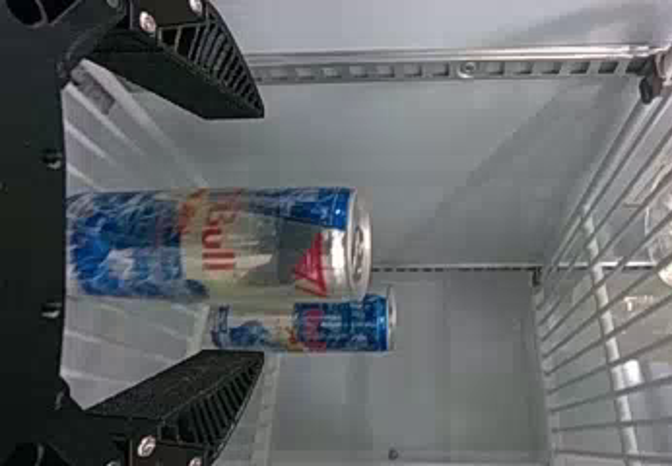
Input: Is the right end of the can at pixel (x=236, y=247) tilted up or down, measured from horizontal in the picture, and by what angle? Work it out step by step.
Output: Ends: right (x=370, y=245); left (x=65, y=249)
Result: Up by 1°
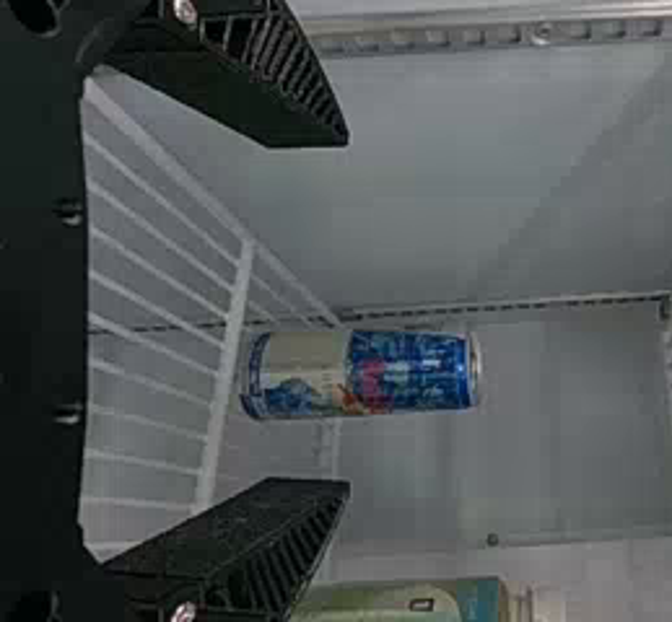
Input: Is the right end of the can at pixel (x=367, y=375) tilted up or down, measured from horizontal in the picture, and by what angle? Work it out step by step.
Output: Ends: right (x=478, y=369); left (x=242, y=380)
Result: Up by 3°
